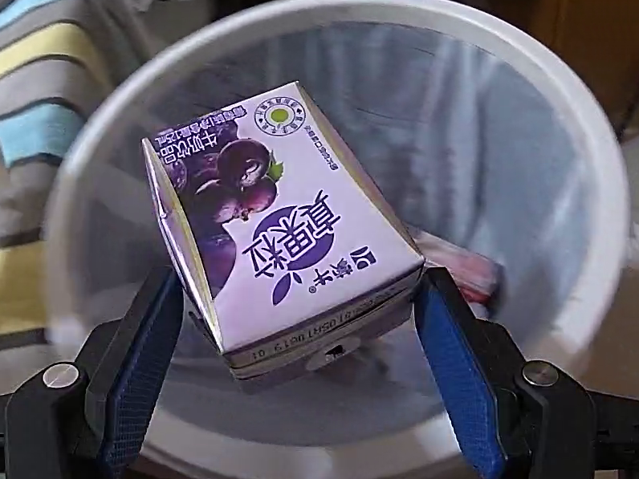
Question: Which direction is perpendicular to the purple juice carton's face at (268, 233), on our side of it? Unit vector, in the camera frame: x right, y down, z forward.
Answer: x=-0.04, y=-0.50, z=-0.87

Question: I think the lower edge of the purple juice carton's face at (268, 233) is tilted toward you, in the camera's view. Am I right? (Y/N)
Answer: Y

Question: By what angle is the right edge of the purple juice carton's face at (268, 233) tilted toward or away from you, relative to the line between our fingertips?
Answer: toward me by 5°

